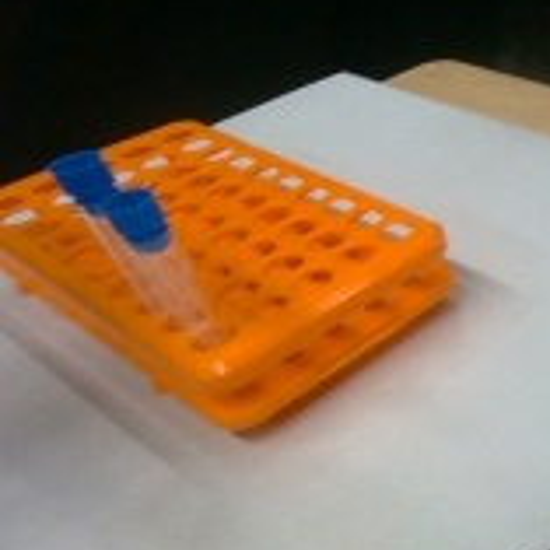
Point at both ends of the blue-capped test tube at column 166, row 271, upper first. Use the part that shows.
column 122, row 190 and column 207, row 348
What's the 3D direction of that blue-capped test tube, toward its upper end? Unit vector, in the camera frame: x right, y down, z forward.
(-0.23, -0.70, -0.67)
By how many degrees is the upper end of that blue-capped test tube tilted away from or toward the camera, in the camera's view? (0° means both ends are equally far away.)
Toward the camera by 41°.
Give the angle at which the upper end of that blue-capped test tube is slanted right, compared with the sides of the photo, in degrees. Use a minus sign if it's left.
-28
